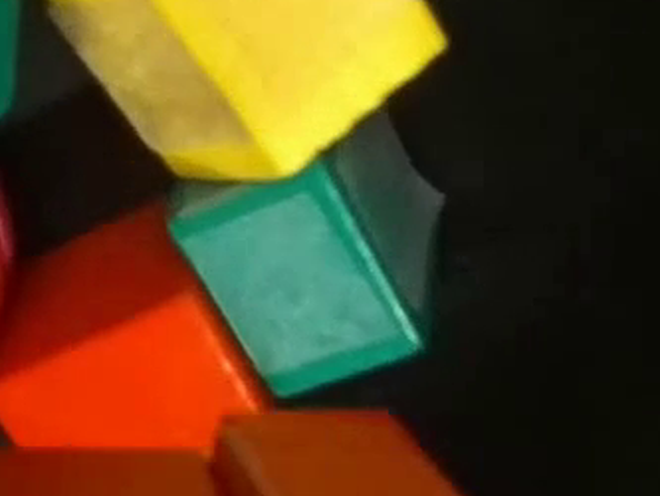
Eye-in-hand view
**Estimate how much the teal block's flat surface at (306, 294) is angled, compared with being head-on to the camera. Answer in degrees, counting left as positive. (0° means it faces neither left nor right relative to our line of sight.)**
3

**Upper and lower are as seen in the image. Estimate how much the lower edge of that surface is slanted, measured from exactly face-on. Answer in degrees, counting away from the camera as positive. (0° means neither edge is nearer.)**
30

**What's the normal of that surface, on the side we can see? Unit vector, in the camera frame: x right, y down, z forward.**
(-0.04, 0.47, -0.88)

